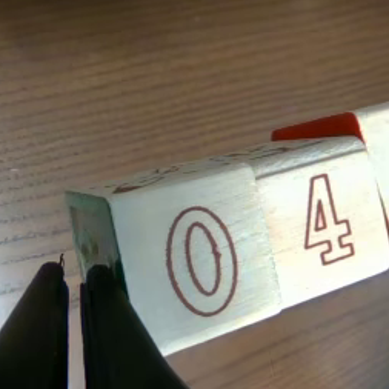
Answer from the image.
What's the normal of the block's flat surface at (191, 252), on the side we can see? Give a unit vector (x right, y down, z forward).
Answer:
(0.53, -0.11, -0.84)
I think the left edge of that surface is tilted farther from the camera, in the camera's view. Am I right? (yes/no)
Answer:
no
